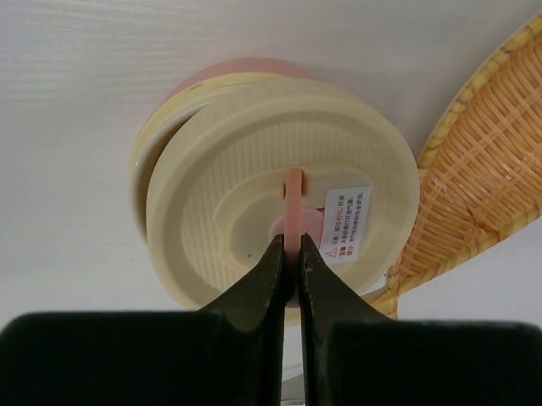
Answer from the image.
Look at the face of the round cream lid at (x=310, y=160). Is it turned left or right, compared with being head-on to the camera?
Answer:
Right.
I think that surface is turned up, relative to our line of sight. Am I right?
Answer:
No.
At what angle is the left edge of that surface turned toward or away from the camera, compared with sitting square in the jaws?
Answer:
Toward the camera by 11 deg.
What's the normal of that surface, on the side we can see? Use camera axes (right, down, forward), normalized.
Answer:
x=0.13, y=0.57, z=-0.81
